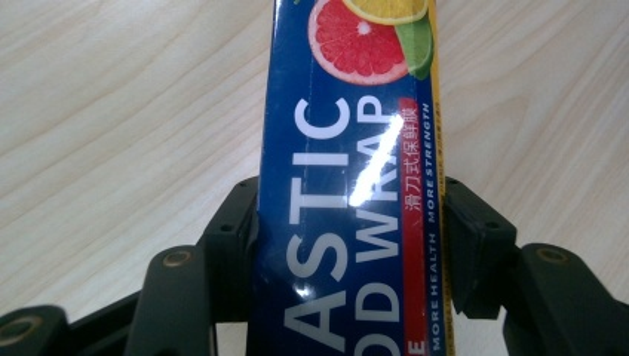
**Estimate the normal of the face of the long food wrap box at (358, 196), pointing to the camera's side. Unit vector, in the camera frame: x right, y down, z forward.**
x=-0.05, y=-0.27, z=-0.96

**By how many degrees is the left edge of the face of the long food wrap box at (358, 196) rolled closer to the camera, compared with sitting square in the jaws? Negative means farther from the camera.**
-3

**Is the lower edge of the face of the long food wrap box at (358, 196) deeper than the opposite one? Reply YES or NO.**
NO

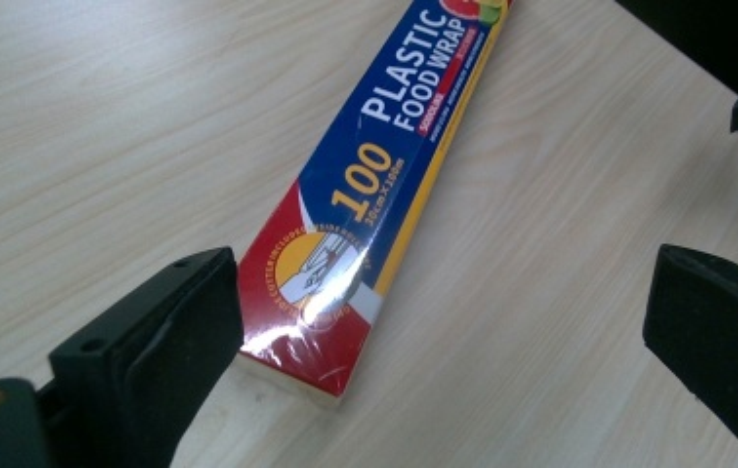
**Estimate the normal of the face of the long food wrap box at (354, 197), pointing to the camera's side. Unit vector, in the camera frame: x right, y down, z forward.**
x=0.10, y=-0.43, z=-0.89

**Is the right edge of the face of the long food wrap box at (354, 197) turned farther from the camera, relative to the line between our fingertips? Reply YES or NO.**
YES

